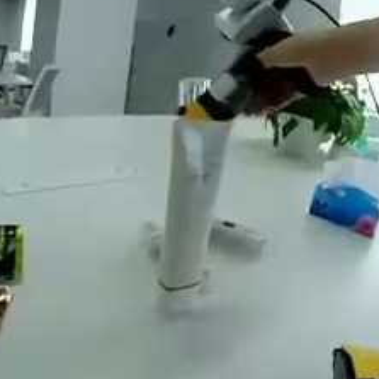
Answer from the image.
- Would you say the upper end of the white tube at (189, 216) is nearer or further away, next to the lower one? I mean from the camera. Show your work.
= Ends: upper (202, 119); lower (174, 312)
Axis, lower to upper (right, down, forward): (0.13, -0.93, -0.34)
Result: Nearer.
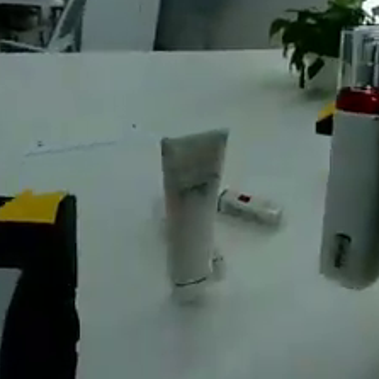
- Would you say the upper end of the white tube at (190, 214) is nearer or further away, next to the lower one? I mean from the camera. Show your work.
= Ends: upper (193, 127); lower (191, 300)
Axis, lower to upper (right, down, forward): (0.04, -0.84, -0.54)
Result: Nearer.
